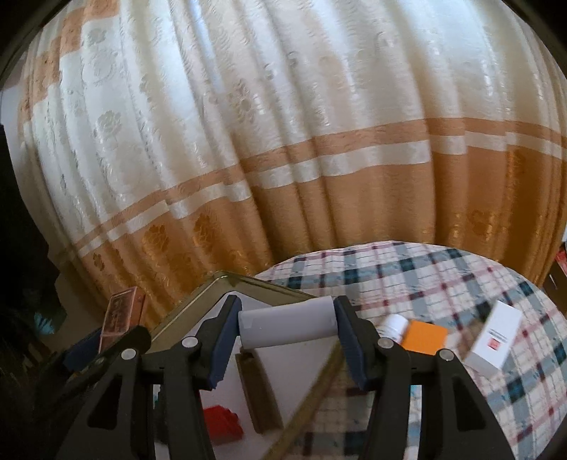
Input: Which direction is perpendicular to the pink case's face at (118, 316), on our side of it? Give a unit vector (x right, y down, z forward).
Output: [-0.27, -0.65, -0.71]
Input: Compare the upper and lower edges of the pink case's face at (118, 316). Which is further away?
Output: the upper edge
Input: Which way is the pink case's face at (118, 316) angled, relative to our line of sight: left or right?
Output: left
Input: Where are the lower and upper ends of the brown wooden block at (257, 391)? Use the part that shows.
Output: (271, 431) and (244, 350)
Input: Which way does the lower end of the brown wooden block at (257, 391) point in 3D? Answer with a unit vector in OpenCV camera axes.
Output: [0.32, 0.41, -0.85]
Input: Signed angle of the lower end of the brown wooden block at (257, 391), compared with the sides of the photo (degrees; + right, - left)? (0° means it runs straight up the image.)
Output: 18
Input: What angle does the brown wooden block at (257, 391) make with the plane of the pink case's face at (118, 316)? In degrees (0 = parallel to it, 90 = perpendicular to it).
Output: 14 deg
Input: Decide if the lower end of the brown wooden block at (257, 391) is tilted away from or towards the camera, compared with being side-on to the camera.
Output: towards the camera
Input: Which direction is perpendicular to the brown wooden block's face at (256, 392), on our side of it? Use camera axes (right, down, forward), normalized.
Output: [-0.26, -0.83, -0.50]
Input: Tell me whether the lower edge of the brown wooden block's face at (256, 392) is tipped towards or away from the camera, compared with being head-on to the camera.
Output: towards the camera
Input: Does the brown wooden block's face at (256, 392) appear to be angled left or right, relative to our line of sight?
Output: left
